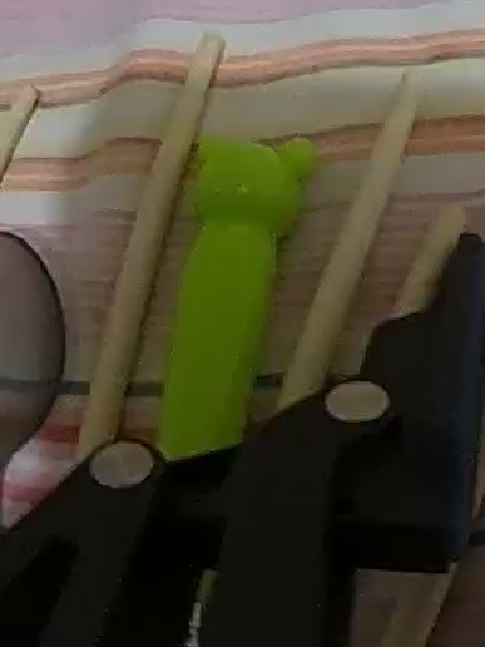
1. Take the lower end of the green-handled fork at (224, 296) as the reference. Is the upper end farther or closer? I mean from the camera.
farther
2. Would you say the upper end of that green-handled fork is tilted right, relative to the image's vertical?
yes
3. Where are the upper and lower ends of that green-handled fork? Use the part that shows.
(262, 127) and (196, 465)
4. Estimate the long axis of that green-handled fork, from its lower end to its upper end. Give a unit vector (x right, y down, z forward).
[0.19, -0.95, 0.24]
